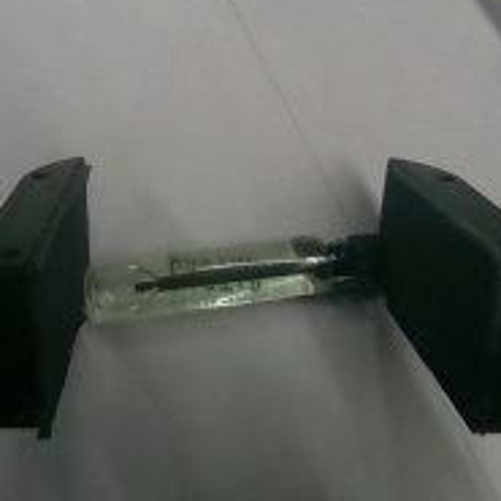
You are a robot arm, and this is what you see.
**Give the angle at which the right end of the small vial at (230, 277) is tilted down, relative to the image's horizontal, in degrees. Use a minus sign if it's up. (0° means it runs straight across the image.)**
-7

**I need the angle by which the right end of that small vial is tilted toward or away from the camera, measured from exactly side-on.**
5° away.

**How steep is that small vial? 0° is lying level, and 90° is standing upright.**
2°.

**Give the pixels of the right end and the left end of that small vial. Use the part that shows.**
(379, 259) and (86, 294)

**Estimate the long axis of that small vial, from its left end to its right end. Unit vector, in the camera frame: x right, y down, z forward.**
x=0.99, y=-0.12, z=0.12

